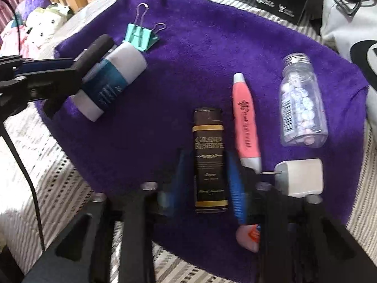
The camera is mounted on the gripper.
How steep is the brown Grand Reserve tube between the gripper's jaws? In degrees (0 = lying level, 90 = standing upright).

1 deg

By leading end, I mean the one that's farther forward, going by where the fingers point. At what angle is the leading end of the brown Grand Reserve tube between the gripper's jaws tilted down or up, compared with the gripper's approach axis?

49 deg up

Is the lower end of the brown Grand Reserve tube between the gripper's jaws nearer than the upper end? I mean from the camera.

yes

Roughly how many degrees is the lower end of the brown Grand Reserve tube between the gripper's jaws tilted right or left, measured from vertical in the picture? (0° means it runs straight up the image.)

2 deg right

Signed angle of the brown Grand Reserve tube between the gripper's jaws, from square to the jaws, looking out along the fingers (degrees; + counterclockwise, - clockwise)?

3

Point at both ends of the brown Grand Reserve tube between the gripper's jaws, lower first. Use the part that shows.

<211, 212> and <206, 107>

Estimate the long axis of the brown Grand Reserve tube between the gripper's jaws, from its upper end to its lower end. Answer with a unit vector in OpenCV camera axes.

(0.00, 0.96, -0.26)

